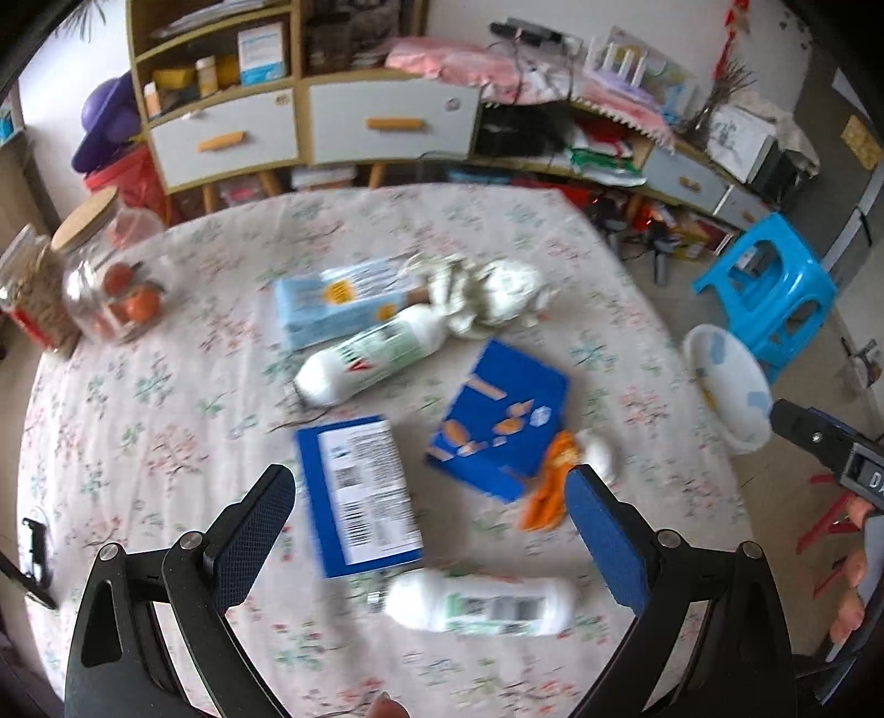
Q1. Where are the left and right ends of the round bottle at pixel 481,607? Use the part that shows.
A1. 385,596 and 577,607

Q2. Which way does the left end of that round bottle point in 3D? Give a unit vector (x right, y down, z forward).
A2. x=-0.98, y=-0.19, z=-0.04

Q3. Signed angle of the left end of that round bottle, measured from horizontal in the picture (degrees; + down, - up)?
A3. -3

